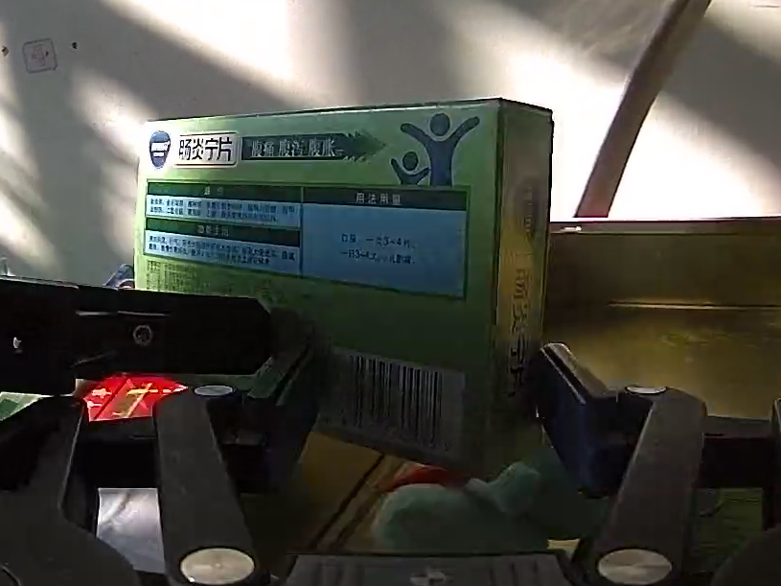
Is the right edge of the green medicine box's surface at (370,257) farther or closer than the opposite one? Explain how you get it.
Normal (right, down, forward): (-0.59, 0.06, -0.81)
Result: Closer.
